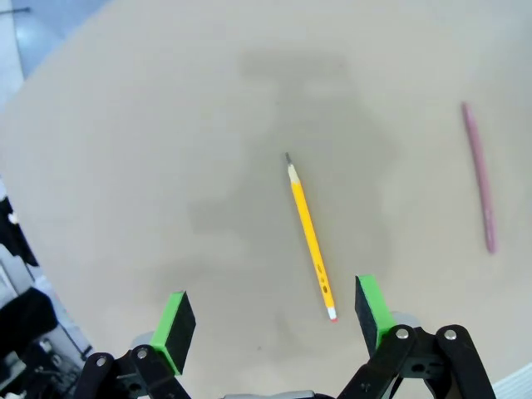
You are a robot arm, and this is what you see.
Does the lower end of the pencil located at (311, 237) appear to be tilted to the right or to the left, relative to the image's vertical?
Right
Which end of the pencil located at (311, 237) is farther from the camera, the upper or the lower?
Lower
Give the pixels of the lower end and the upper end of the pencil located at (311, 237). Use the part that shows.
(333, 321) and (286, 153)
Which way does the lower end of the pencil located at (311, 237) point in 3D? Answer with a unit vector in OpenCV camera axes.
(0.30, 0.93, 0.20)
